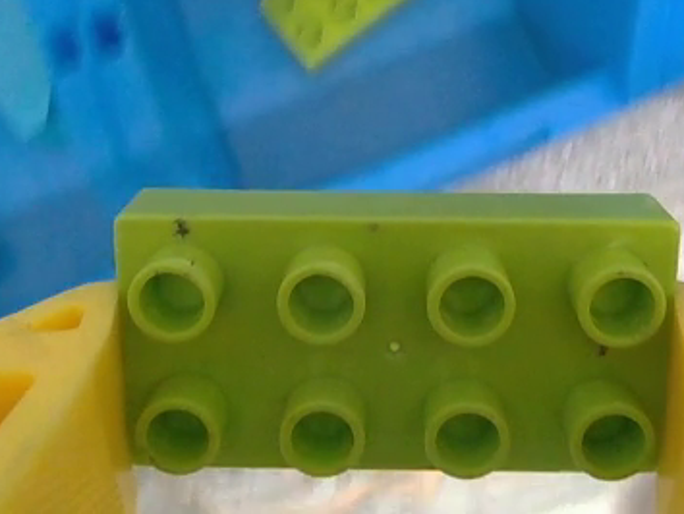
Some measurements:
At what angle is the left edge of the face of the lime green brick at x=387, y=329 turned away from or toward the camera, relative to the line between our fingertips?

2 degrees toward

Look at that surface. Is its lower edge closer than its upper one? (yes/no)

no

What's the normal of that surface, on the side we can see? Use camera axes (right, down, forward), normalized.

(-0.04, 0.39, -0.92)

